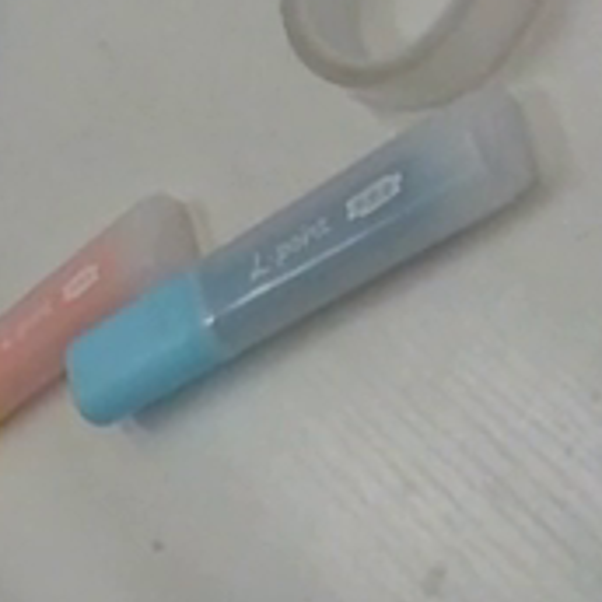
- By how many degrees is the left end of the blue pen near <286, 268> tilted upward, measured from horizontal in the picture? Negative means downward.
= -30
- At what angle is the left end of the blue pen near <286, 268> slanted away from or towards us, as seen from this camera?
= 27 degrees away
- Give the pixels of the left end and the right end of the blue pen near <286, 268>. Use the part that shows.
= <71, 394> and <527, 126>
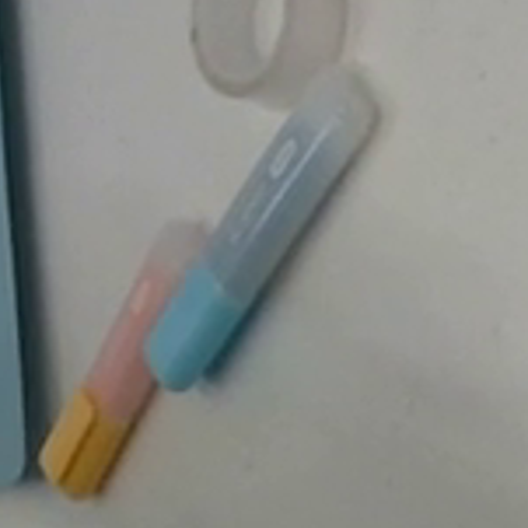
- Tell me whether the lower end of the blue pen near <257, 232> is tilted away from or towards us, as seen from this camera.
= away
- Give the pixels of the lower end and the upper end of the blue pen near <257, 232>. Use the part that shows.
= <156, 382> and <360, 78>
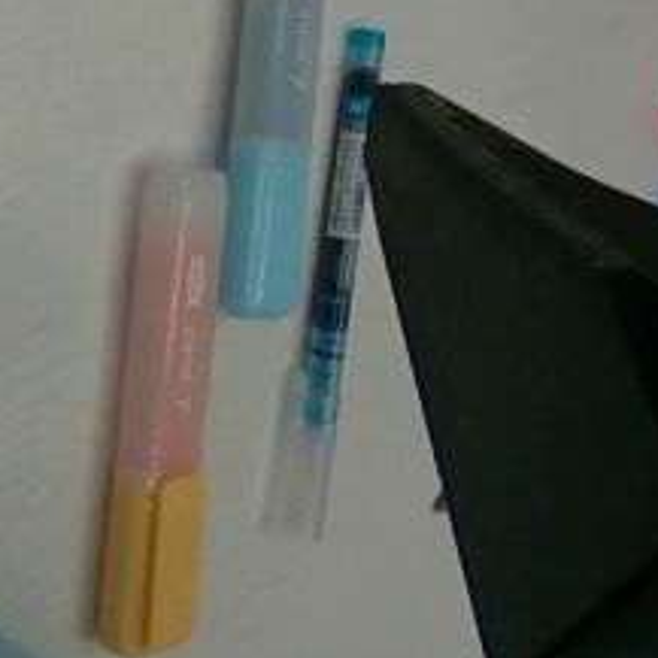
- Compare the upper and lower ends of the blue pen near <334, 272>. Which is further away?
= lower
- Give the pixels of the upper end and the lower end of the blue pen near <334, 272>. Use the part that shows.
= <367, 29> and <297, 533>
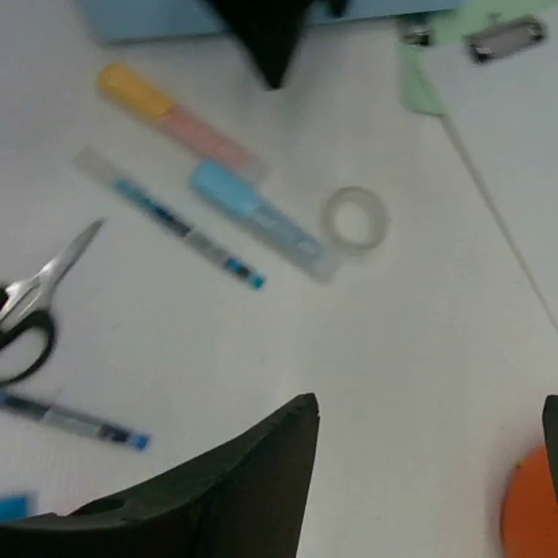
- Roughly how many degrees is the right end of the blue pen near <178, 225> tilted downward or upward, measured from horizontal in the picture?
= 37 degrees down
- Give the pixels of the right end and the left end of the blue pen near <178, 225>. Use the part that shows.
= <261, 287> and <79, 152>
